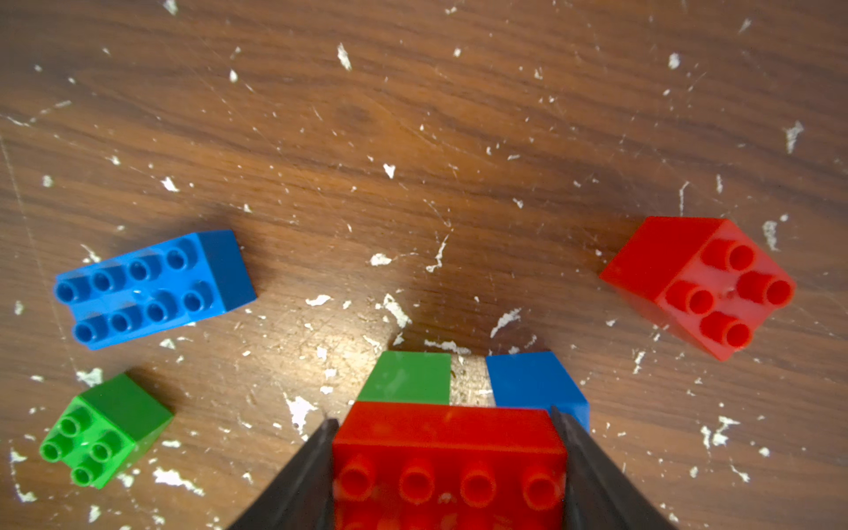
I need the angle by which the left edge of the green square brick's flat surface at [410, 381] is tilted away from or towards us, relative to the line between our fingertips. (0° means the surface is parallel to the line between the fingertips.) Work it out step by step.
Normal (right, down, forward): (0.05, -0.99, -0.16)
Line between the fingertips: (1.00, 0.01, -0.05)
Result: towards by 3 degrees

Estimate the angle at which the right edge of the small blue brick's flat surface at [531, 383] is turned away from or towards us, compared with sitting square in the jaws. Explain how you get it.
Normal (right, down, forward): (-0.08, -0.98, -0.17)
Line between the fingertips: (1.00, 0.01, -0.05)
Result: towards by 4 degrees

